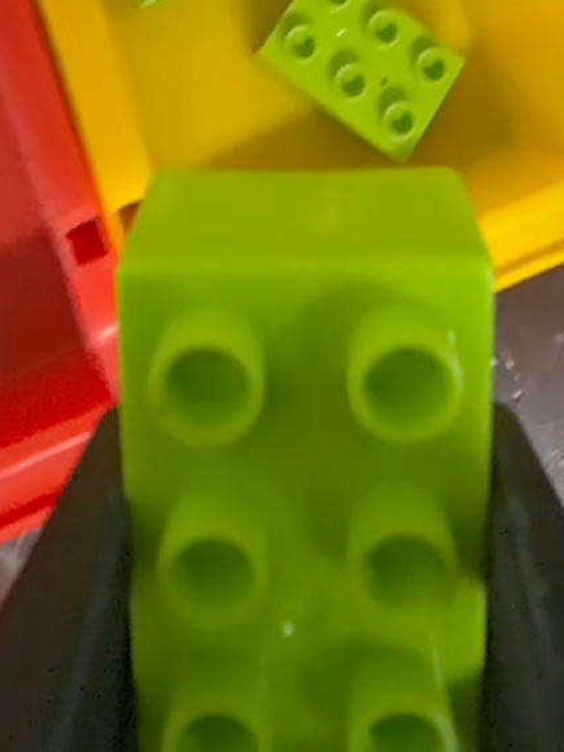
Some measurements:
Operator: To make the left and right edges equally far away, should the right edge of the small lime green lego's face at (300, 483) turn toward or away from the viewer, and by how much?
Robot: turn it toward the viewer by 2°
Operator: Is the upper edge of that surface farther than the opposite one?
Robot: no
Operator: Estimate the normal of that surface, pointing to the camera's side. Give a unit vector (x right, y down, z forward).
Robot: (0.00, 0.50, -0.87)
